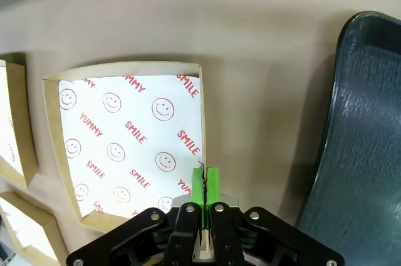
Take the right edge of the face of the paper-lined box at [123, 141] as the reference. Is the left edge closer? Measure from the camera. nope
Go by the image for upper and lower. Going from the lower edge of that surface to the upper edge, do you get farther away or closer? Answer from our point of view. closer
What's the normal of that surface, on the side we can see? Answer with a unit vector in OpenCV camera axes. x=-0.19, y=0.30, z=-0.93
